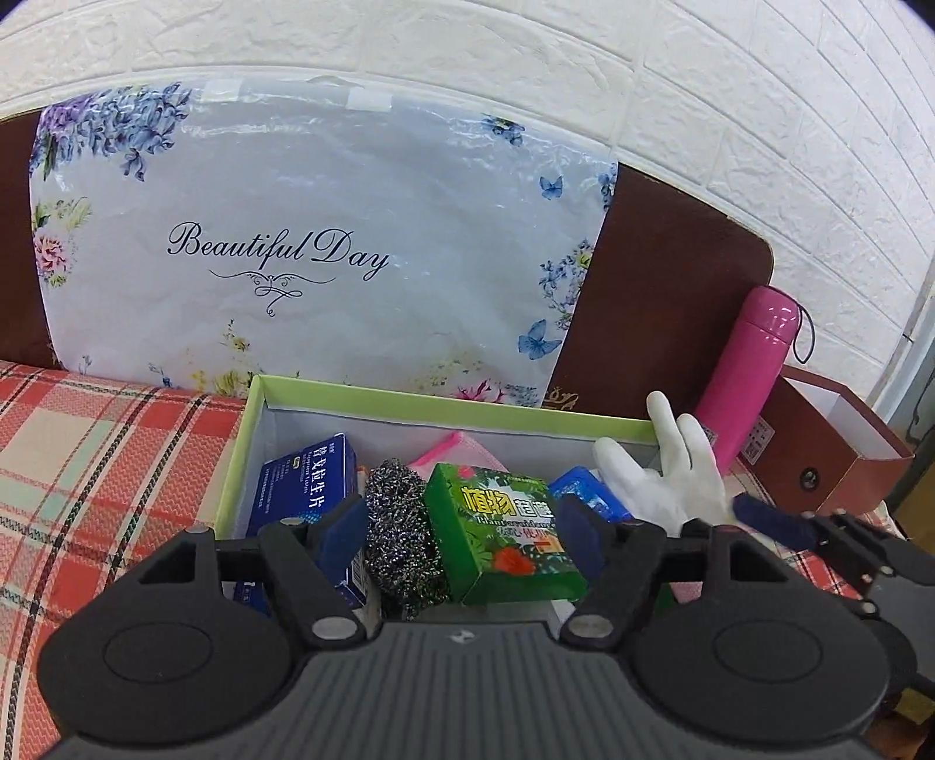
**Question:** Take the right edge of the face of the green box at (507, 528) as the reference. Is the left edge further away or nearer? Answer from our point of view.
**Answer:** nearer

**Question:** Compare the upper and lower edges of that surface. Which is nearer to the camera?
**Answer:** lower

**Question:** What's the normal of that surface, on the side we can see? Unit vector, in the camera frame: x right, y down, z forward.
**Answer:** [0.41, -0.83, -0.39]

